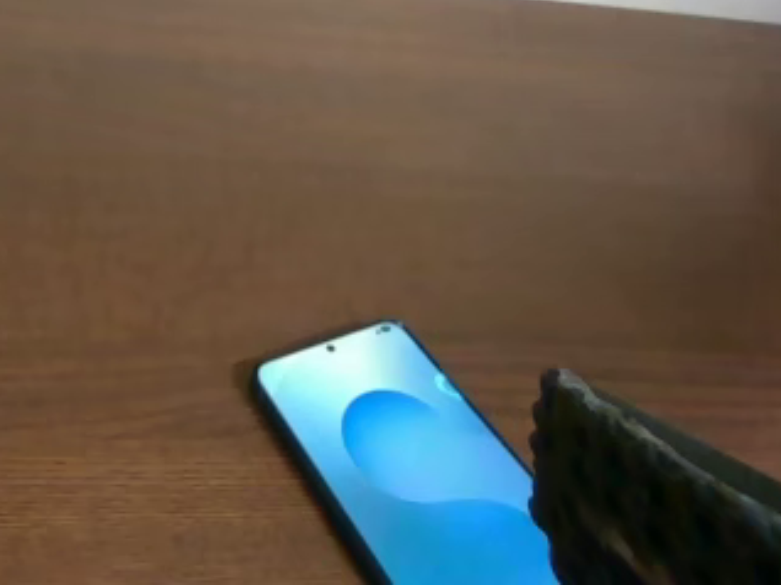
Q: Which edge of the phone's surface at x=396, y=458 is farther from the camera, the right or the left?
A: The right edge
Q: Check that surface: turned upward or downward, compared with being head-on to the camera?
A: Upward
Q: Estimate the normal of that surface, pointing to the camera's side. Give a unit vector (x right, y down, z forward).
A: x=0.31, y=-0.67, z=-0.68
